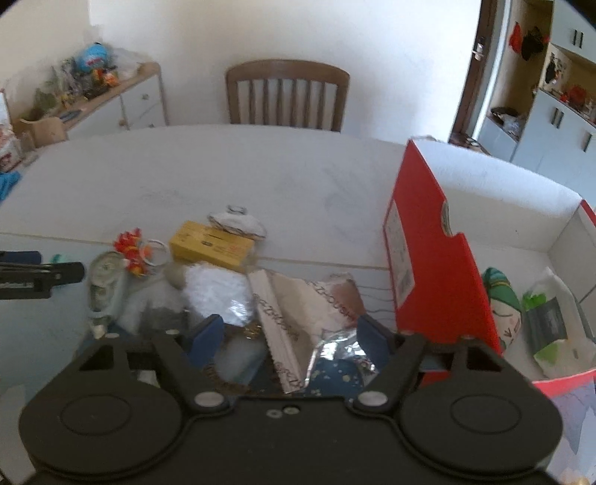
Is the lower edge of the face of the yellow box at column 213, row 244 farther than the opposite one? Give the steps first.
Normal (right, down, forward): [0.07, -0.67, -0.74]
Result: No

